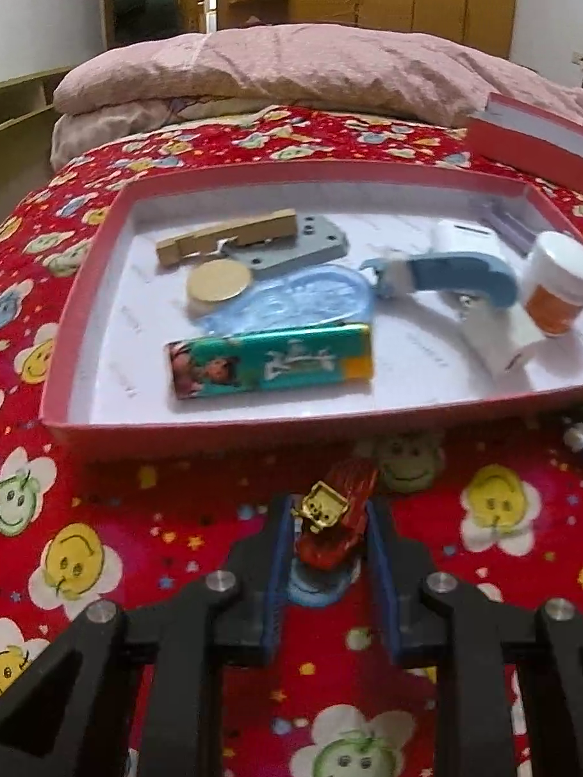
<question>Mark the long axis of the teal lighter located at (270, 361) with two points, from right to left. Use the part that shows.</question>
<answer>(372, 352) and (169, 373)</answer>
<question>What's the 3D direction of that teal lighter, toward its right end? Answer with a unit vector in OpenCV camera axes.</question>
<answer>x=0.99, y=-0.10, z=0.08</answer>
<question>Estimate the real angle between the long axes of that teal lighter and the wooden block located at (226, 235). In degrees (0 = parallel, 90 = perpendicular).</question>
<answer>8°.</answer>
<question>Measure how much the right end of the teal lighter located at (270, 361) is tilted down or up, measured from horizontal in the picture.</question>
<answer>6° up.</answer>
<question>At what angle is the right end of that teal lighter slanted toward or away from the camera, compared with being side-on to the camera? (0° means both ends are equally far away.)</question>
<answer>2° away.</answer>
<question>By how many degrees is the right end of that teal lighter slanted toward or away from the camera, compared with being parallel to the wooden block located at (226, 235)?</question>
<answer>7° away.</answer>
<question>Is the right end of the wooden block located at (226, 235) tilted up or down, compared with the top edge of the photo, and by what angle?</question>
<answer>12° up.</answer>
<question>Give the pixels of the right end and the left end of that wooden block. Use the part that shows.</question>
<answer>(297, 221) and (156, 252)</answer>
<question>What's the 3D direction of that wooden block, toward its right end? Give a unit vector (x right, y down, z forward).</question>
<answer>x=0.98, y=-0.17, z=-0.05</answer>
